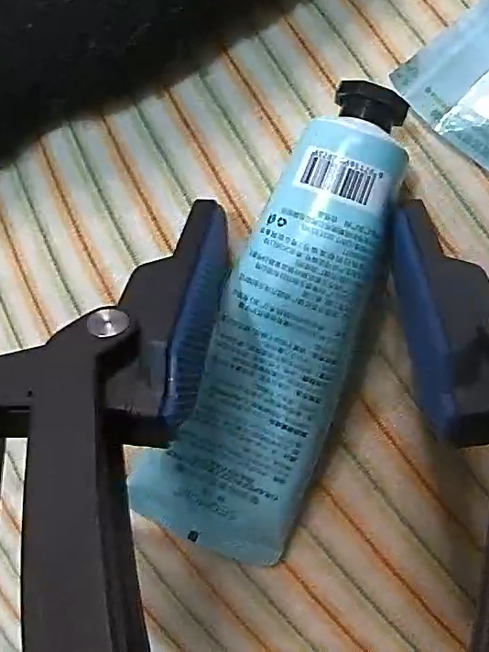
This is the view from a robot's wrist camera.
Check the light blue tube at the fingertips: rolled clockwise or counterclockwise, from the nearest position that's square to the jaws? clockwise
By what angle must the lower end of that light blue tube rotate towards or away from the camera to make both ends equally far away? turn it towards the camera by 2°
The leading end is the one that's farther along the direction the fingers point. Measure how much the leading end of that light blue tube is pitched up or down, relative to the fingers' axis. up by 50°
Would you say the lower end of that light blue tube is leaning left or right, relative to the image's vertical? left
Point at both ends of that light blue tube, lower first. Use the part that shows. (203,551) and (375,85)
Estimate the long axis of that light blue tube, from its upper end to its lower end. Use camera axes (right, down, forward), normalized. (-0.35, 0.93, 0.06)
